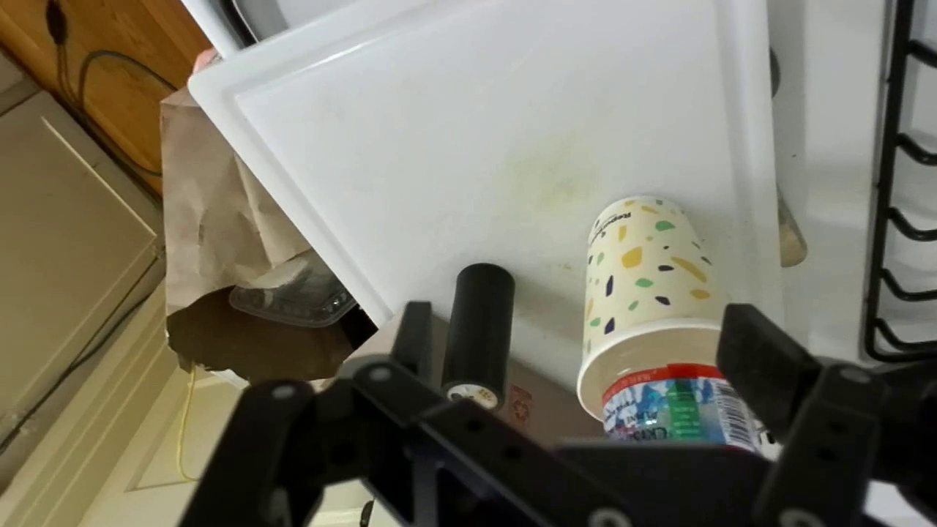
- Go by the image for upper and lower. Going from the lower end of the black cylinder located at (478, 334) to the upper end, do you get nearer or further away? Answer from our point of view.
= Further away.
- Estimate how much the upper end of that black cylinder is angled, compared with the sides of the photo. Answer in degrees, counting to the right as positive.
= 6
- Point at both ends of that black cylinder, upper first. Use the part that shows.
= (485, 263) and (471, 407)
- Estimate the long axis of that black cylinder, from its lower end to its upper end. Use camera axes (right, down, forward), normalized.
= (0.09, -0.72, 0.69)
